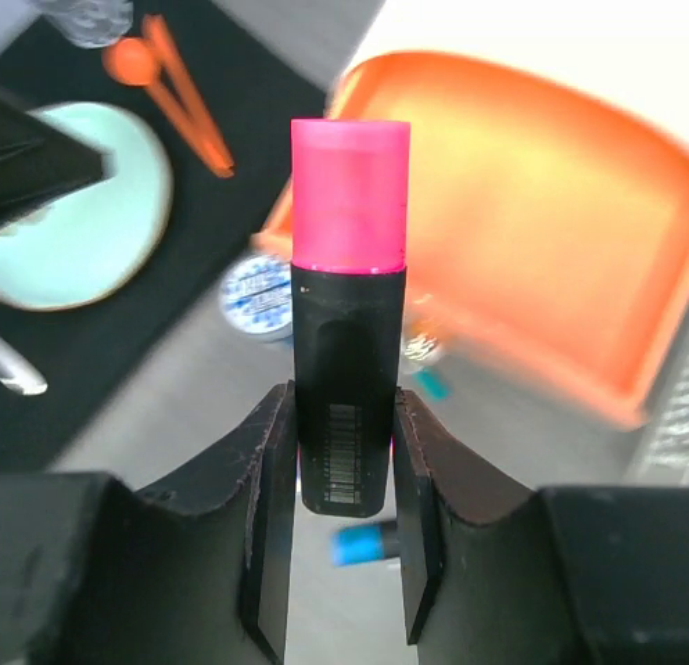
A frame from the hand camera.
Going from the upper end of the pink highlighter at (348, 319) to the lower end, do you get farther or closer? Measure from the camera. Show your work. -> Ends: lower (344, 516); upper (351, 120)
Axis, upper to lower (right, down, forward): [-0.01, 0.92, 0.39]
Result: farther
